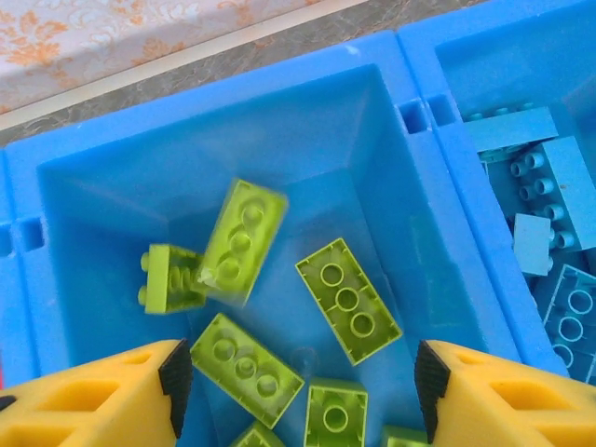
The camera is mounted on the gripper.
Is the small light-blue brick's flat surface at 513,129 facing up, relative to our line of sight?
yes
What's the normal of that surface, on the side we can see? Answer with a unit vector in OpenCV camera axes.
[-0.04, -0.16, -0.99]
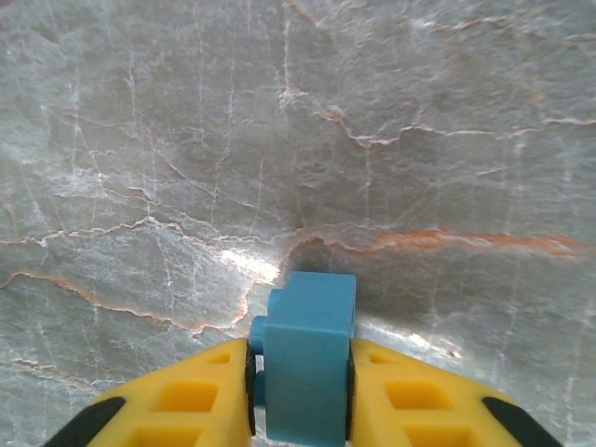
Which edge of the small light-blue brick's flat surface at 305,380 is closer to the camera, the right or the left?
right
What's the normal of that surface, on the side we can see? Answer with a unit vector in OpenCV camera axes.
[-0.20, 0.19, -0.96]
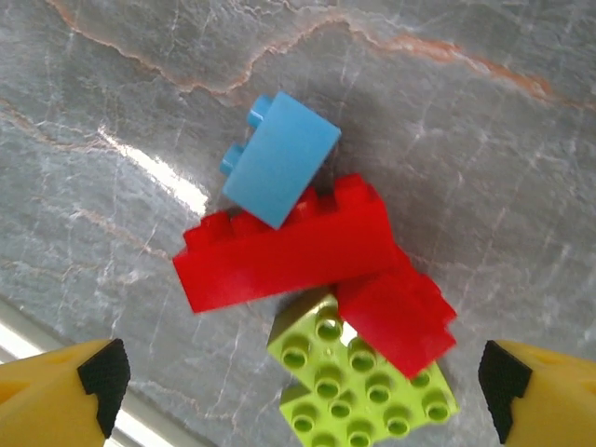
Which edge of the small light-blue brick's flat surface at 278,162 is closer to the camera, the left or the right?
right
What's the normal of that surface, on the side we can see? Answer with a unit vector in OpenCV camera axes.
[-0.10, 0.25, -0.96]
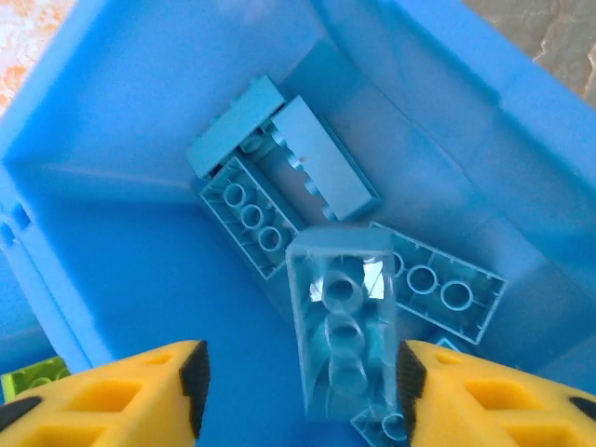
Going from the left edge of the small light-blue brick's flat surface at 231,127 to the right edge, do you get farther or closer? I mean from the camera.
closer
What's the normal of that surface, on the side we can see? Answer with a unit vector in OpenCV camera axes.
[-0.37, 0.00, -0.93]
